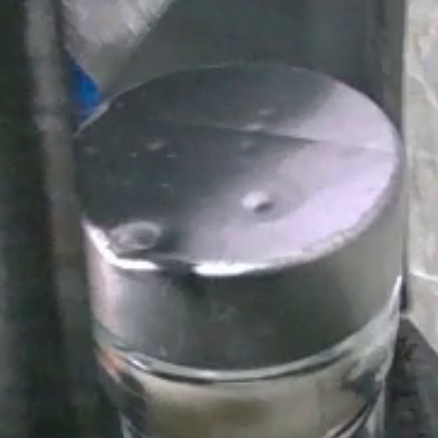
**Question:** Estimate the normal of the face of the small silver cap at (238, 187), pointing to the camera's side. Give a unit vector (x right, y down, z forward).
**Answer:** x=-0.10, y=-0.73, z=-0.68

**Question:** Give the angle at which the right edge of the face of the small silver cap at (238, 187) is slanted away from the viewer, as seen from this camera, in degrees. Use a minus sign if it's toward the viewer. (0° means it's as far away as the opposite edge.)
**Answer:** -7

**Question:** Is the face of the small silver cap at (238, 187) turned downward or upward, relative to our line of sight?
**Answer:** upward

